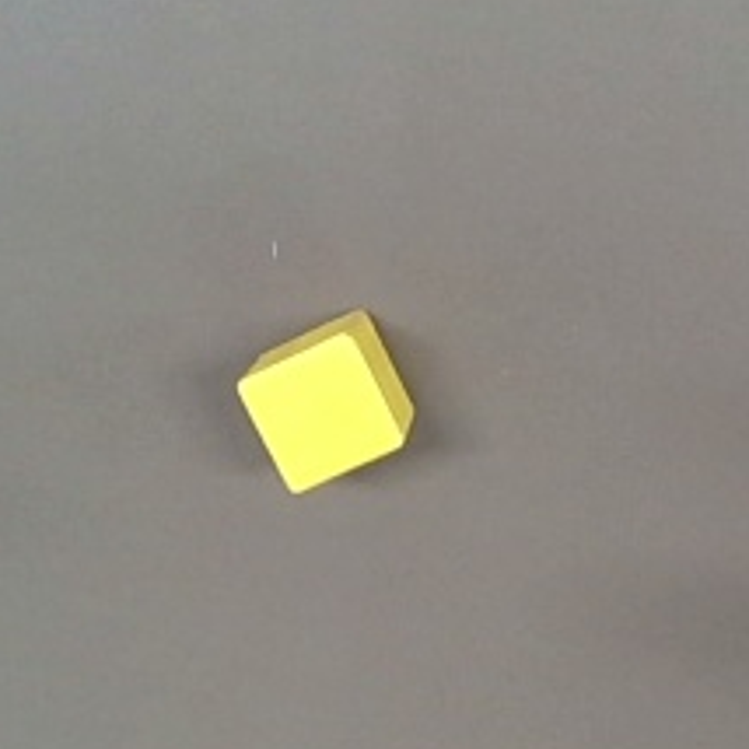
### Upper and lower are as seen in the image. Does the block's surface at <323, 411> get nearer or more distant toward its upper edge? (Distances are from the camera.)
Nearer.

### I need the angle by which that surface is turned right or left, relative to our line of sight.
Left by 10°.

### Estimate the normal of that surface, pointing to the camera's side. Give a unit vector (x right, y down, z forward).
x=-0.13, y=0.23, z=-0.96

